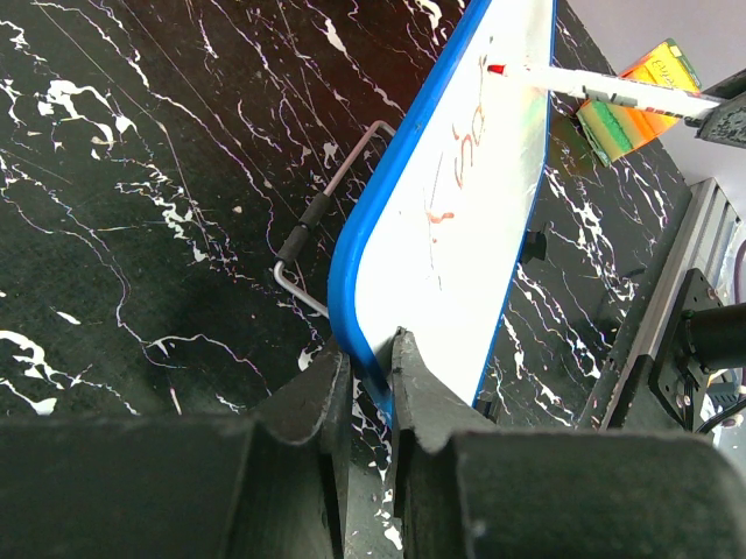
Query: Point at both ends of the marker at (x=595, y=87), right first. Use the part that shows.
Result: (x=719, y=110) and (x=487, y=66)
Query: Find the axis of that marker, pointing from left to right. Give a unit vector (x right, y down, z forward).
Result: [0.98, 0.17, 0.01]
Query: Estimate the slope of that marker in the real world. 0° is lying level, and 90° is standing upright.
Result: 27°
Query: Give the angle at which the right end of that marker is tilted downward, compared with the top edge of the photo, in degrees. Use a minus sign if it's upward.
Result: 11
